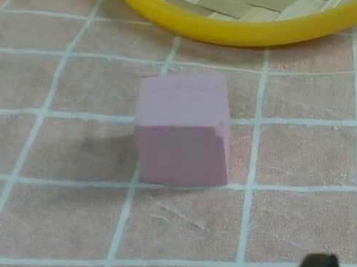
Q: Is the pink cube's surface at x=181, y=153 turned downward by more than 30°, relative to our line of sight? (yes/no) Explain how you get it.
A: Normal (right, down, forward): [-0.13, 0.68, -0.72]
Result: yes
